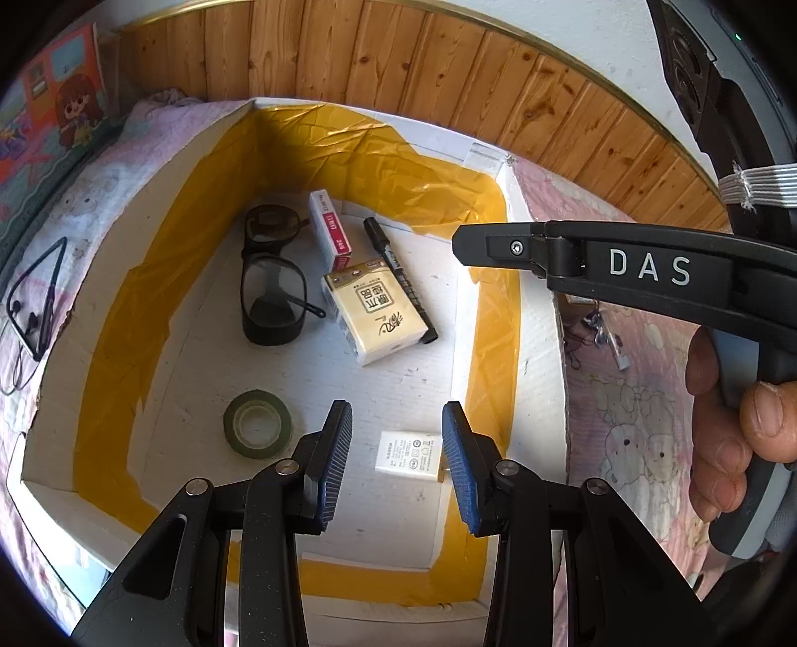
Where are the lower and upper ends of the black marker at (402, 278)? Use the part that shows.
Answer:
(437, 339) and (365, 218)
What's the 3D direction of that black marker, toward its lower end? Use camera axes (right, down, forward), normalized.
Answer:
(0.45, 0.83, -0.32)
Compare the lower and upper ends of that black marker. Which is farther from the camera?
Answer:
Upper.
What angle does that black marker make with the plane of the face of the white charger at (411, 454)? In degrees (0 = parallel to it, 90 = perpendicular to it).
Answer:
20 degrees.
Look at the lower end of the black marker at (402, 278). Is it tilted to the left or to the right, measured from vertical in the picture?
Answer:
Right.
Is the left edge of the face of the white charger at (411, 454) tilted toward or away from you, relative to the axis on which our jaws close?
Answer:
Away.
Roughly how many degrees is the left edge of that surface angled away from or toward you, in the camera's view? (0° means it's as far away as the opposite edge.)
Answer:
Away by 17 degrees.
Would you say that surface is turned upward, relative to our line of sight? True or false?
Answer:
True.
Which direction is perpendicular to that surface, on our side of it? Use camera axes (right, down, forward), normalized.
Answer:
(-0.33, -0.53, -0.78)
